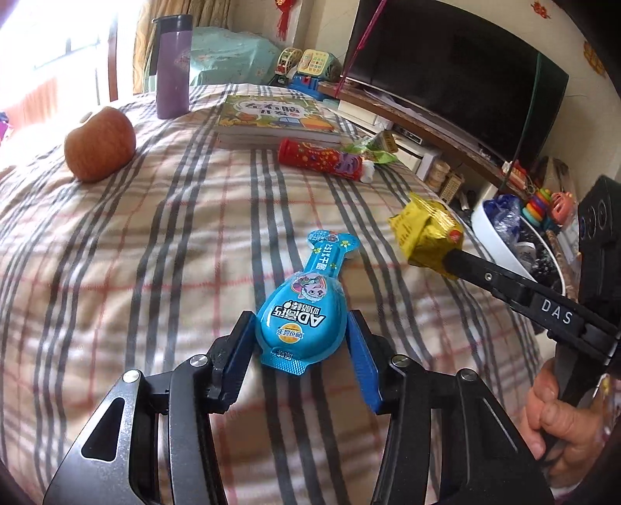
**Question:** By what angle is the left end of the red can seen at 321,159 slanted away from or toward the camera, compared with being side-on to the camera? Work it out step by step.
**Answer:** Ends: left 279,150; right 363,171
Axis, right to left (right, down, forward): x=-0.97, y=-0.24, z=-0.05
Result: 0°.

